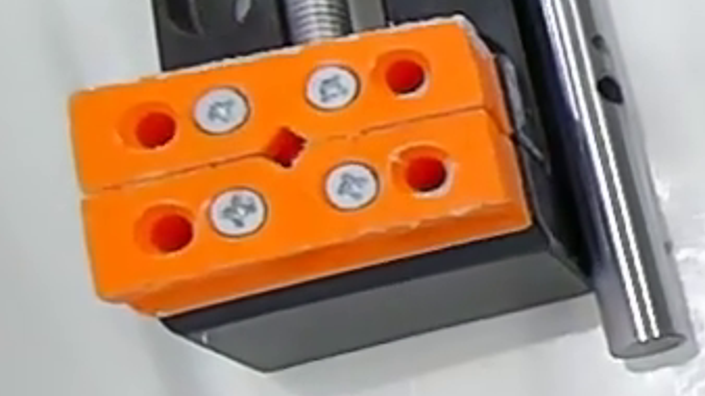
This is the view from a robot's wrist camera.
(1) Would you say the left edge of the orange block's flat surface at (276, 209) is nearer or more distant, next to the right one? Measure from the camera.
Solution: more distant
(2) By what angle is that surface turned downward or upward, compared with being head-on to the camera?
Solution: up by 18 degrees
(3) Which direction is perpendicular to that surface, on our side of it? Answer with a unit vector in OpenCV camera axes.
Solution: x=-0.39, y=-0.29, z=-0.87
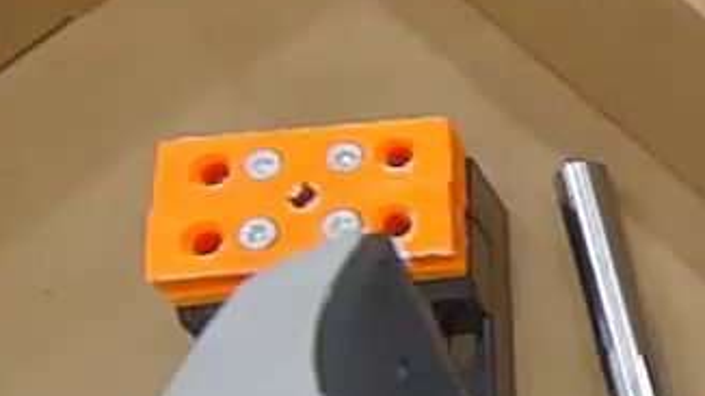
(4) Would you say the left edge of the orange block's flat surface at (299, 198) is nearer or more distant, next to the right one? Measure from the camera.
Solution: more distant
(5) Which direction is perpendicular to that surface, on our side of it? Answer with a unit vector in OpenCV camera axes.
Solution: x=-0.28, y=-0.45, z=-0.85
